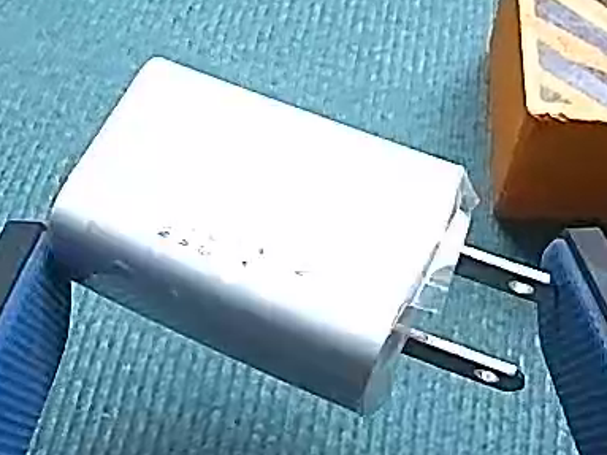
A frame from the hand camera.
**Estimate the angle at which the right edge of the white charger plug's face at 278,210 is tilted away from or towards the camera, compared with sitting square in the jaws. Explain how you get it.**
Normal (right, down, forward): (-0.01, -0.43, -0.90)
Line between the fingertips: (1.00, 0.00, 0.02)
Result: Towards the camera by 2°.

